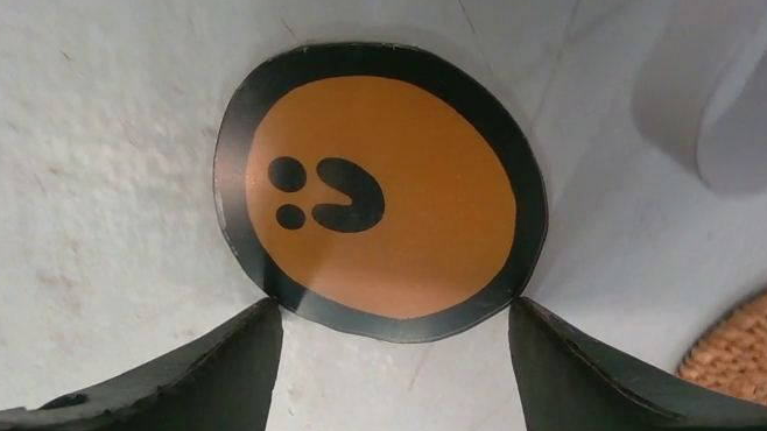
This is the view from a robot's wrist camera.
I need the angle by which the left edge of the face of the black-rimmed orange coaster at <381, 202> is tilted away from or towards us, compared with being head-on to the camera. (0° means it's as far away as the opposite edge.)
away from us by 3°
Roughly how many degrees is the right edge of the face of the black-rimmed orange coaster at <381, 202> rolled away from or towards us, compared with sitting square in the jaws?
towards us by 1°
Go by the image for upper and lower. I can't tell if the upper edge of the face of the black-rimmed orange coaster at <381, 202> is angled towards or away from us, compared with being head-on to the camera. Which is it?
towards us
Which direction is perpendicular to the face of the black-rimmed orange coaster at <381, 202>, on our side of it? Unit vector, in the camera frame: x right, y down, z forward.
[-0.04, 0.48, -0.88]
